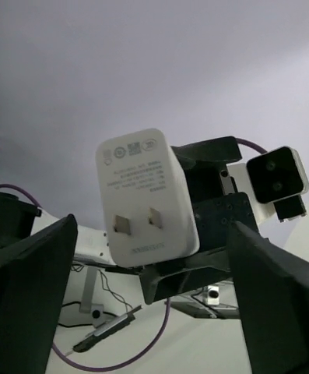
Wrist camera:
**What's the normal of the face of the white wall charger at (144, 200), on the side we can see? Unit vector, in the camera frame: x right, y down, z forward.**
x=-0.09, y=-0.18, z=-0.98

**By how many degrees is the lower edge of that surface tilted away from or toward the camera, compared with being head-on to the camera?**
Toward the camera by 8°.

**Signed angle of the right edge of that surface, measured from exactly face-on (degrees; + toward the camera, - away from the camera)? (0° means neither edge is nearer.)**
7

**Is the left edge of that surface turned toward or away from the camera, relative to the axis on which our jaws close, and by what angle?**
Away from the camera by 3°.

